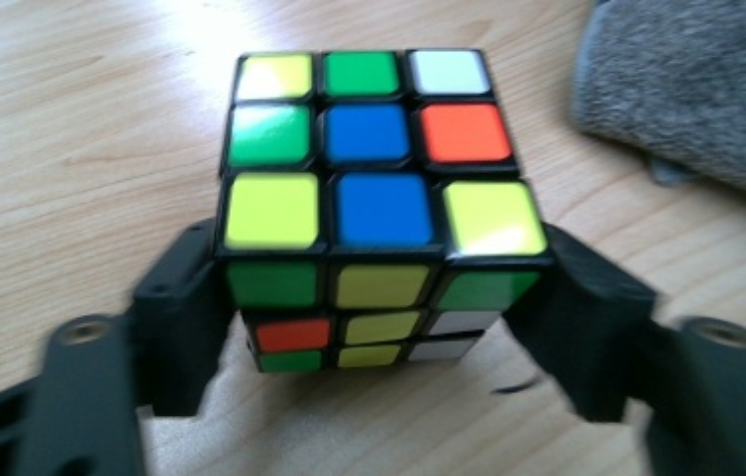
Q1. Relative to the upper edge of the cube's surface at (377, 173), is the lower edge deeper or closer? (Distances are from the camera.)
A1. Closer.

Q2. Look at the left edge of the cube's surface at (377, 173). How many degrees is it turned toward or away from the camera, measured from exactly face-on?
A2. 10° toward.

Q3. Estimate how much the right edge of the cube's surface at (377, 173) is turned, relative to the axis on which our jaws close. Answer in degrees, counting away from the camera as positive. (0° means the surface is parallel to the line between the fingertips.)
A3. 2

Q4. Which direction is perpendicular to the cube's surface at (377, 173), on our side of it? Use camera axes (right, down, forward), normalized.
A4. x=0.13, y=-0.51, z=-0.85

